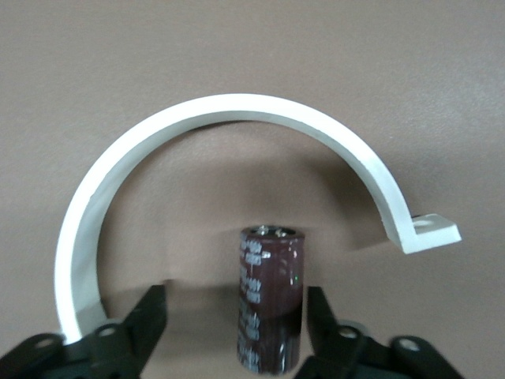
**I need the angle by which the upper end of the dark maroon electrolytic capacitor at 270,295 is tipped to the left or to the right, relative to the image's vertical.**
Right by 5 deg.

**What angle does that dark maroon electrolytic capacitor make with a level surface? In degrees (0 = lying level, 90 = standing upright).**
1 deg.

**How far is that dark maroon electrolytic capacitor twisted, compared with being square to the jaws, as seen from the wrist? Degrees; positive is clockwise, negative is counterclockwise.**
5

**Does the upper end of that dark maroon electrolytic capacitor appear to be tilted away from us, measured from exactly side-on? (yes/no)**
No.

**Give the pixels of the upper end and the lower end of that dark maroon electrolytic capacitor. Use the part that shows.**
276,226 and 264,374

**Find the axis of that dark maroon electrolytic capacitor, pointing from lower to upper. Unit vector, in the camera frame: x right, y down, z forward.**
(0.07, -0.99, -0.07)

